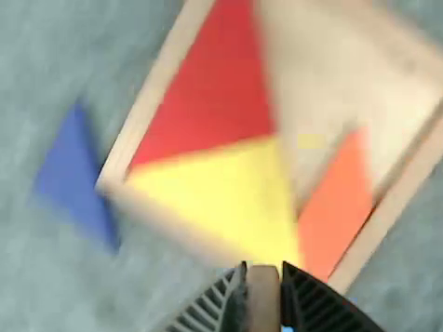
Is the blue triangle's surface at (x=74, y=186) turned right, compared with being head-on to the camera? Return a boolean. False
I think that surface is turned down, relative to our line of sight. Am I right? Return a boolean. True
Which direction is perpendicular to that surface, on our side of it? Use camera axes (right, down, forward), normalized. x=-0.29, y=0.17, z=-0.94
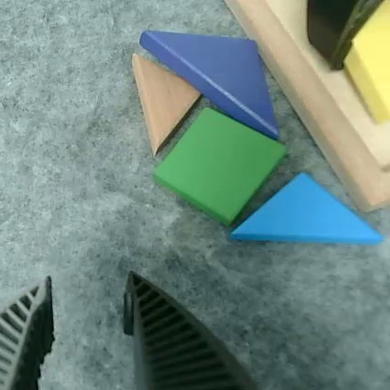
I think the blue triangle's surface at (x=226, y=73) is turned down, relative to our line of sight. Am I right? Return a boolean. False
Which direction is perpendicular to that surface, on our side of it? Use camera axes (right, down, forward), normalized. x=0.31, y=-0.41, z=-0.86
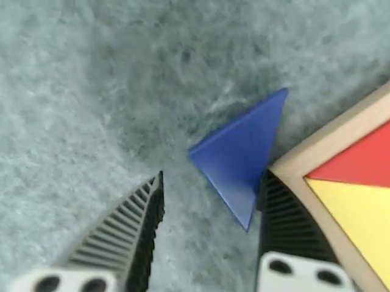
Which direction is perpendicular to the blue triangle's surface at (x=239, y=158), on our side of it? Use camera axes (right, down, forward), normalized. x=0.06, y=0.23, z=-0.97
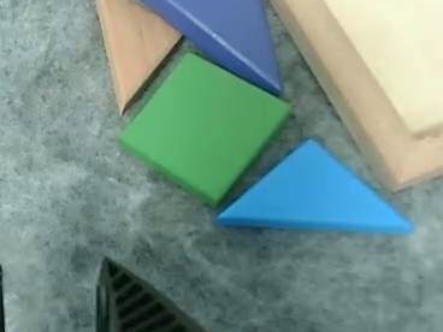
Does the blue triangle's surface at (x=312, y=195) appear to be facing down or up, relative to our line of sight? Up.
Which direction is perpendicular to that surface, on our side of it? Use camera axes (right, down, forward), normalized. x=0.12, y=-0.31, z=-0.94
